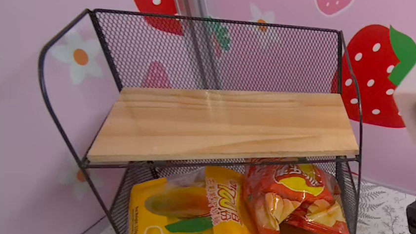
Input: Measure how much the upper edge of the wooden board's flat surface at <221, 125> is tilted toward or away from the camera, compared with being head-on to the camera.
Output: 61 deg away
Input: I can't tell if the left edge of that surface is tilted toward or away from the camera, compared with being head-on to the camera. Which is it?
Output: Away
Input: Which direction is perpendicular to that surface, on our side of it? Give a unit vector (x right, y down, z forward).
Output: [-0.15, -0.87, -0.47]
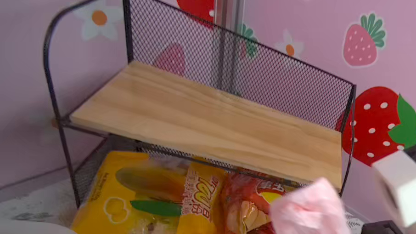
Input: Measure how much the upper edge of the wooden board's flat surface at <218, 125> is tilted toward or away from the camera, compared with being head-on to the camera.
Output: 57 deg away
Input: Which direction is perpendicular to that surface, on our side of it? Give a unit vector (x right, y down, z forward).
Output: [0.10, -0.84, -0.53]
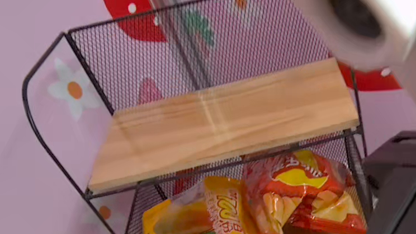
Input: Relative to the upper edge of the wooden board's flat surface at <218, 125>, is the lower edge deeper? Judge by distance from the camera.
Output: No
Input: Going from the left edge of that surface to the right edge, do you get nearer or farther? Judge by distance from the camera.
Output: Nearer
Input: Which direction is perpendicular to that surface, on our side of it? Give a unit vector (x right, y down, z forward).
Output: [-0.35, -0.84, -0.41]
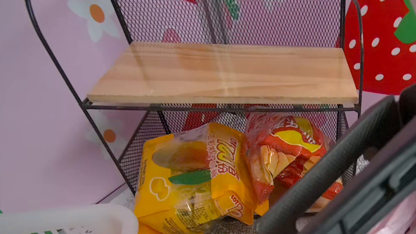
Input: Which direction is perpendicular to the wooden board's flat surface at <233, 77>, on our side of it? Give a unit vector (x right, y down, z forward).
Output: [-0.21, -0.87, -0.44]
